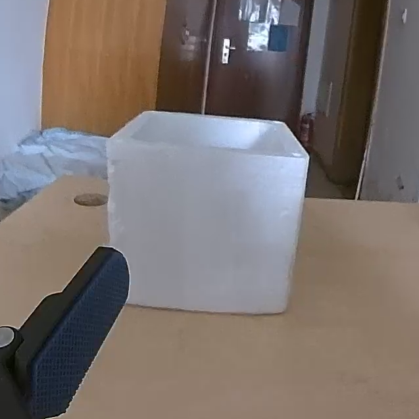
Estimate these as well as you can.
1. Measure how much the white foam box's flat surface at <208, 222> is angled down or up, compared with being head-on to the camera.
down by 24 deg
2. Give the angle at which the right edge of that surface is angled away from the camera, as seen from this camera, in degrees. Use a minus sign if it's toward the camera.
-3
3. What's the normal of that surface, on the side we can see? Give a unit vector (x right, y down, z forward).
(-0.05, 0.38, -0.93)
